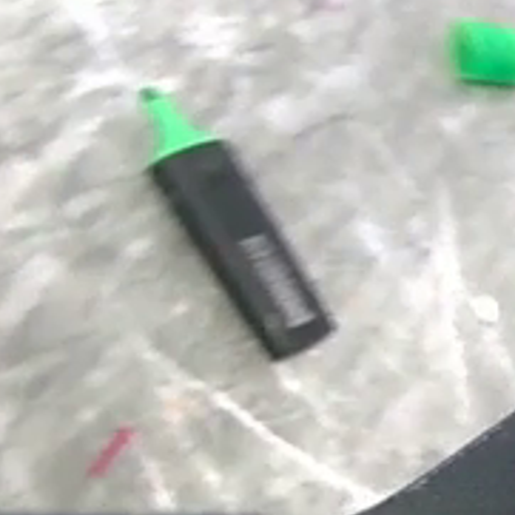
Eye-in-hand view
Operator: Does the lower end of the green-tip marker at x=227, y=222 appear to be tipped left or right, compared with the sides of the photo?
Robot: right
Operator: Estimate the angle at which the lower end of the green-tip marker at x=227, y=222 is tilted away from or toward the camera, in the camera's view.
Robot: toward the camera by 14 degrees
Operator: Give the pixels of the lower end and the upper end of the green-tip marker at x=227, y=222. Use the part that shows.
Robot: x=309, y=346 and x=142, y=91
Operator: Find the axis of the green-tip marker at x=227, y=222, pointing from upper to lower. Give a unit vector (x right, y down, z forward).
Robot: x=0.51, y=0.83, z=-0.21
